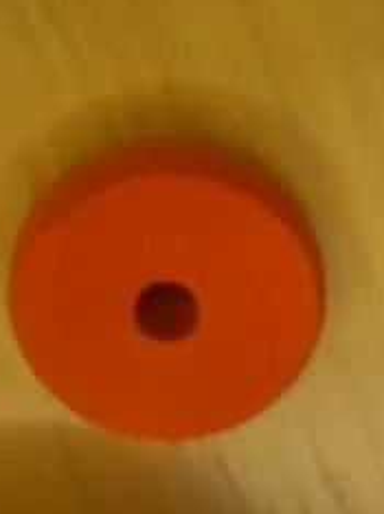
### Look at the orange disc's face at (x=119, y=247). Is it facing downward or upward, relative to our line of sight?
downward

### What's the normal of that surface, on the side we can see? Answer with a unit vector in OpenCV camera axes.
(0.03, 0.41, -0.91)

